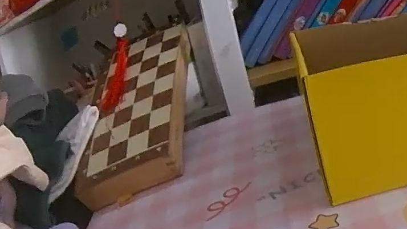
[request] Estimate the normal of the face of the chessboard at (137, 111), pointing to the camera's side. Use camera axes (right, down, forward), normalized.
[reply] x=-0.35, y=-0.67, z=-0.66
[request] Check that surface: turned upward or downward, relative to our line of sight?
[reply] upward
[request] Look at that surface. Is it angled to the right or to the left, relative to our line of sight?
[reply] to the left
